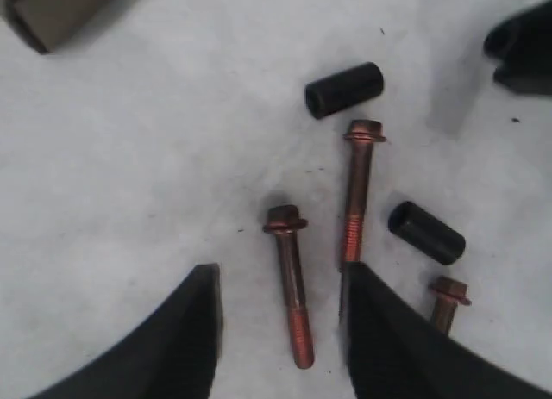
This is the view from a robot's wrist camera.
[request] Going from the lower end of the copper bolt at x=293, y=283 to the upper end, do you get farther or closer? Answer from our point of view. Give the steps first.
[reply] Ends: upper x=282, y=206; lower x=305, y=368
Axis, lower to upper (right, down, forward): (-0.14, -0.98, -0.12)
Result: Closer.
